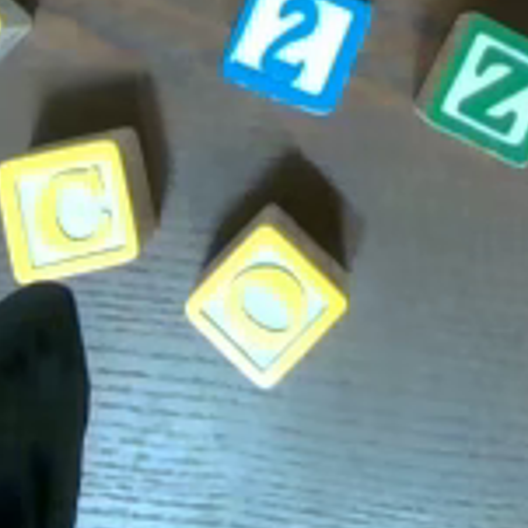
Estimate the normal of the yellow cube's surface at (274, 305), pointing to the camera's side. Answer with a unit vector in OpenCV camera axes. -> x=-0.09, y=0.22, z=-0.97
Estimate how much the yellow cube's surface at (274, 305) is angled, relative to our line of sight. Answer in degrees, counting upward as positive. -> -15
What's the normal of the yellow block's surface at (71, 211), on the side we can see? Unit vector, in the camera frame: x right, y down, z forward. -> x=-0.07, y=0.23, z=-0.97
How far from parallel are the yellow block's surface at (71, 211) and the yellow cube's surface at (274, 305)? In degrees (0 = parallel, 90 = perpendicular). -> 1°
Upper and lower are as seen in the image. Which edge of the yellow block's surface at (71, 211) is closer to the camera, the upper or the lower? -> the upper edge
